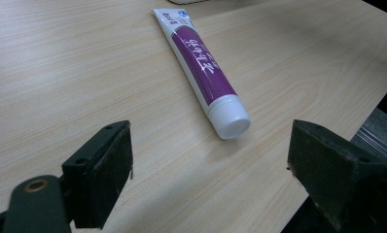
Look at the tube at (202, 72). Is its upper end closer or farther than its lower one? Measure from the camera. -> Farther
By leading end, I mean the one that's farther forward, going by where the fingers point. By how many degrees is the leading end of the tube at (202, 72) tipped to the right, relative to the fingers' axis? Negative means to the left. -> -23
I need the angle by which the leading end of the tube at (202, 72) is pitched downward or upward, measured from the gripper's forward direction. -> Up by 36°
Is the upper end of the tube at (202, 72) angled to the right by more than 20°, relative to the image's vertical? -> Nope
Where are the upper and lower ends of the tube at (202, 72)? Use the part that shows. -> (163, 2) and (237, 136)
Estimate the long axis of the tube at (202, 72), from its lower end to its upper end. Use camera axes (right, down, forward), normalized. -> (-0.33, -0.75, 0.57)
